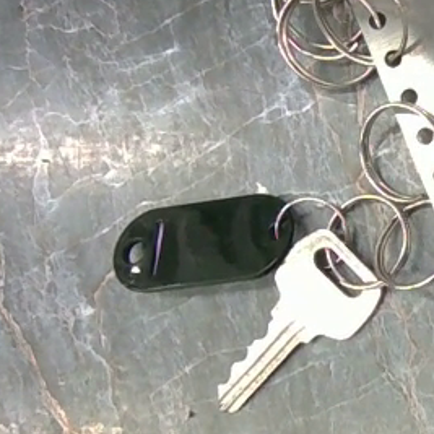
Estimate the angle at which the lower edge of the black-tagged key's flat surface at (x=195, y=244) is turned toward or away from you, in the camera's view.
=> Toward by 9°
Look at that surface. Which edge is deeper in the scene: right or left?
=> Left
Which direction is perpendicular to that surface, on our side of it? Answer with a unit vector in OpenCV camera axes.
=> x=-0.62, y=-0.16, z=-0.77
